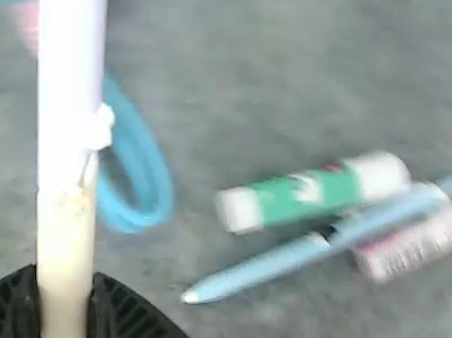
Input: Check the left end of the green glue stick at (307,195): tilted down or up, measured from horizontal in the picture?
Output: Down.
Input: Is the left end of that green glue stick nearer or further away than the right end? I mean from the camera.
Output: Nearer.
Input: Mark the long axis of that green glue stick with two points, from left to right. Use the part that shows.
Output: (219,217) and (407,170)
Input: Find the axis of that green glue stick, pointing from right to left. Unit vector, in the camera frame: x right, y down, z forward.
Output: [-0.92, 0.23, -0.31]
